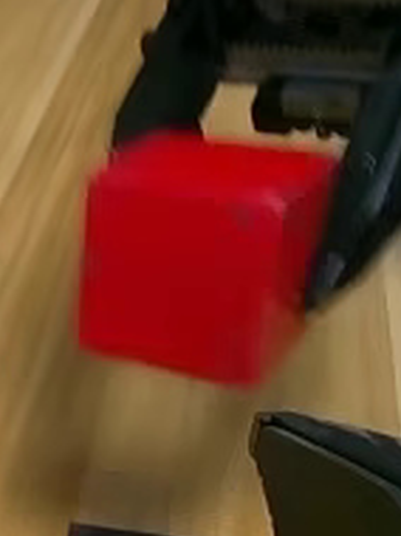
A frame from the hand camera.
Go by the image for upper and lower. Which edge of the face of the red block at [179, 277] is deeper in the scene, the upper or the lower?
The lower edge

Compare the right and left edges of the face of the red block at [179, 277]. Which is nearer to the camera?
The right edge

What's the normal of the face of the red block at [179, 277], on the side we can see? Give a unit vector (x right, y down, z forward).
[-0.32, 0.24, -0.92]

